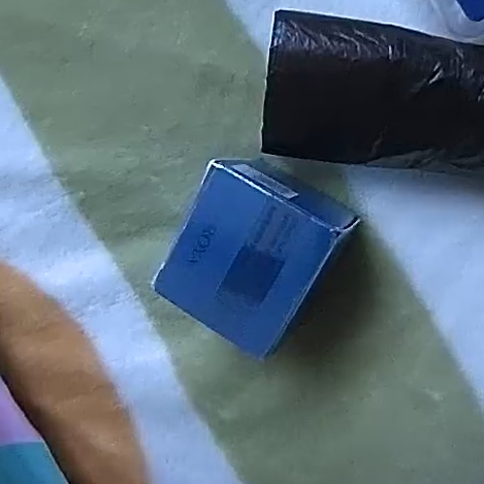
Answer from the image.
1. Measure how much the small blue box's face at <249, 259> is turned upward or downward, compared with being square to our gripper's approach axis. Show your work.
Normal (right, down, forward): (-0.18, 0.22, -0.96)
Fingers: (-0.02, -0.49, 0.87)
Result: 16° upward
